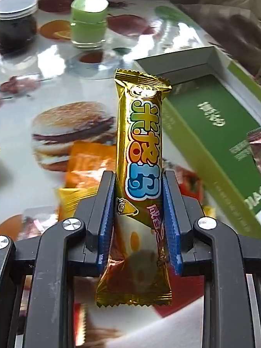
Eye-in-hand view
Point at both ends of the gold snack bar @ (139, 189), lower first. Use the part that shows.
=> (136, 307) and (141, 70)
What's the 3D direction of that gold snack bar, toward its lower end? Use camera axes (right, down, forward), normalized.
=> (-0.04, 0.95, -0.30)
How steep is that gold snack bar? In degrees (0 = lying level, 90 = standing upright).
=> 9°
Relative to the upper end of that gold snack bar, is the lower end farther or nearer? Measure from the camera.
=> nearer
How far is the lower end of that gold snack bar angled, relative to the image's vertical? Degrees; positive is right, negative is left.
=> -1
